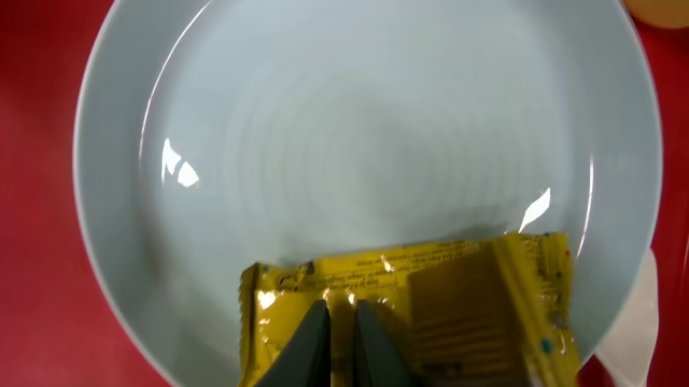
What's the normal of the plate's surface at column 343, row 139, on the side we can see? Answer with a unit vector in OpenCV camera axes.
(0.15, 0.02, -0.99)
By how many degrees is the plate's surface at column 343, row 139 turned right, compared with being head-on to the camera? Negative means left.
9
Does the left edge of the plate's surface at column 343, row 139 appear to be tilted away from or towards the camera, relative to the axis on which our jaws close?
towards
